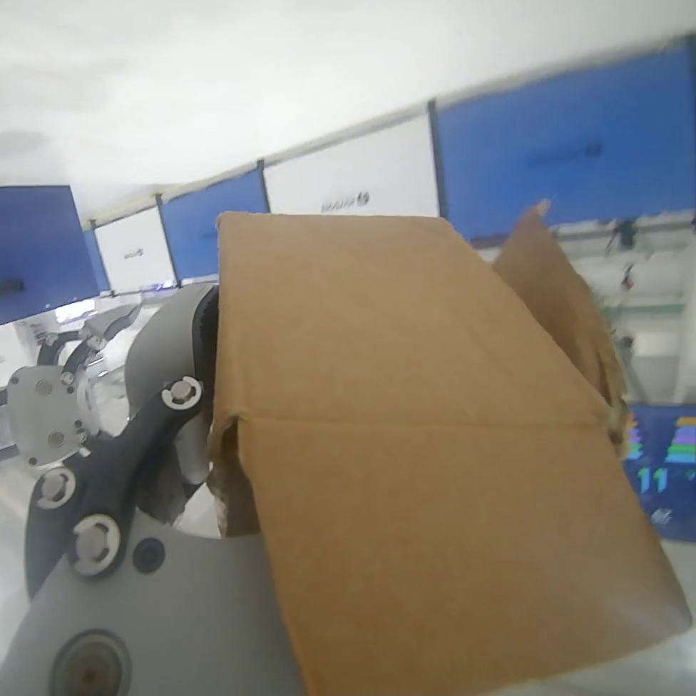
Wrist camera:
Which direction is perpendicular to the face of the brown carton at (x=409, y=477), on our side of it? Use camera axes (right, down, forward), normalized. [0.25, -0.61, -0.75]
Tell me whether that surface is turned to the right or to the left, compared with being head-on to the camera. To the right.
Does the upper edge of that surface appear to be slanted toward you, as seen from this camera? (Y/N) N
